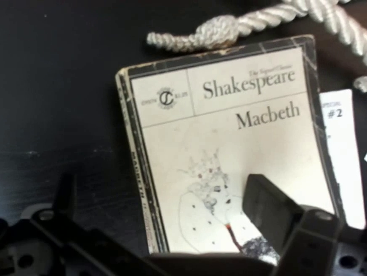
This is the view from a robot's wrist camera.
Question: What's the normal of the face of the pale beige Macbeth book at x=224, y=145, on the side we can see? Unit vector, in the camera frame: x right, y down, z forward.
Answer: [0.41, -0.03, -0.91]

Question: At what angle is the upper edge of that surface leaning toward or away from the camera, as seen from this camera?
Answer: 1° away

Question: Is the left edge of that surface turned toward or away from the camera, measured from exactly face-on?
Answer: toward

